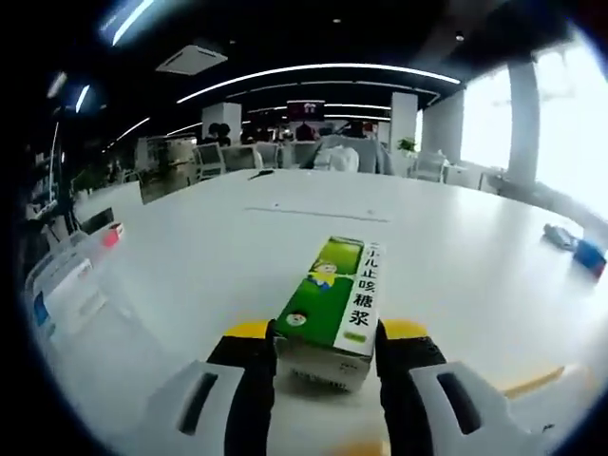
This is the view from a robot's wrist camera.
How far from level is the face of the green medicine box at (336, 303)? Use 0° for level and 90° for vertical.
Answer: 2°
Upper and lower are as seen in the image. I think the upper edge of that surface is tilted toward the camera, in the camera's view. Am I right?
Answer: no
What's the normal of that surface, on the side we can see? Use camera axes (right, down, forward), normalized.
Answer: [0.01, -0.91, -0.41]
